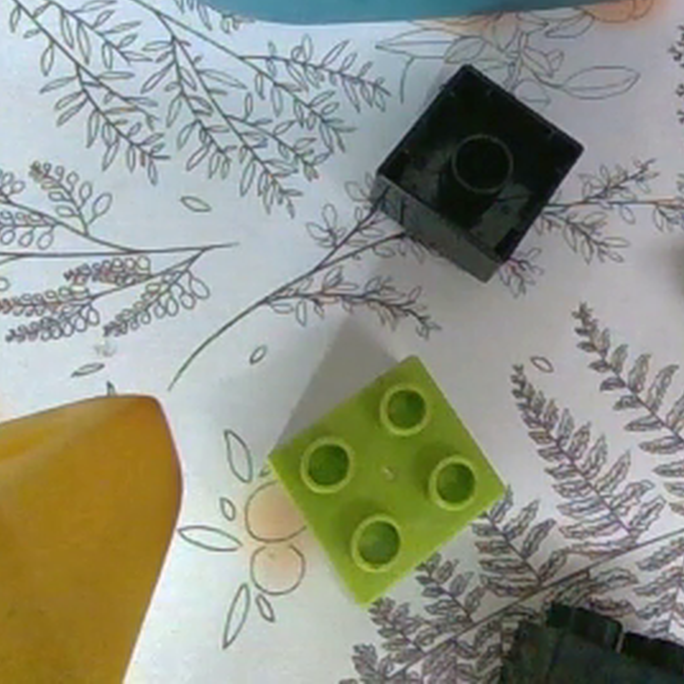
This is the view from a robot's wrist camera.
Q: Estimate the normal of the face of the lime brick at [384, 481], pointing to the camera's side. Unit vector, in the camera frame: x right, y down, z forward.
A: (0.03, -0.15, -0.99)
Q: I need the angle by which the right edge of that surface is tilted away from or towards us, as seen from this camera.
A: 4 degrees away
